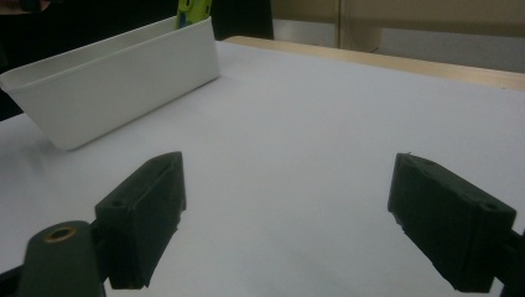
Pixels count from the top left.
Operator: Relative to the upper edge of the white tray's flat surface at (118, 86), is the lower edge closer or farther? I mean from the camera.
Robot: Farther
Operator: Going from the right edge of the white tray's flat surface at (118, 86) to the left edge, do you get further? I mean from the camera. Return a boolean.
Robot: False
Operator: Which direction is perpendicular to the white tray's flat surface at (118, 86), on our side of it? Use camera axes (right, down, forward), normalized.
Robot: (0.66, 0.41, -0.63)
